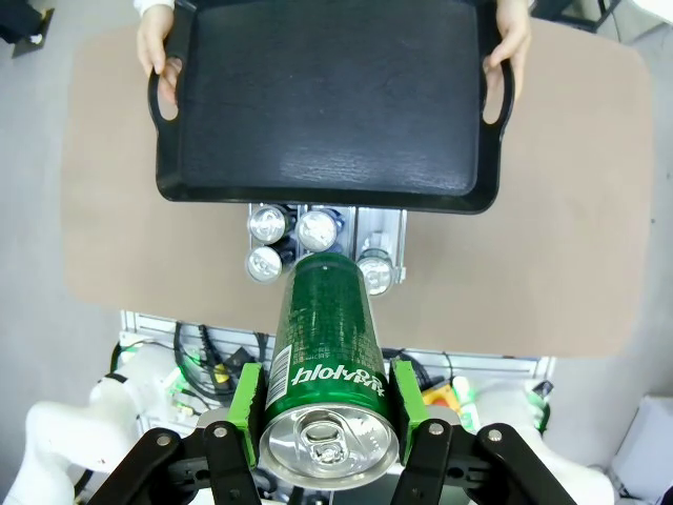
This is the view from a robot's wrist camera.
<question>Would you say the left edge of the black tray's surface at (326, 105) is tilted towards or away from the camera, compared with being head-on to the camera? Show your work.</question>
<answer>Normal (right, down, forward): x=-0.13, y=0.17, z=-0.98
Result: Away</answer>
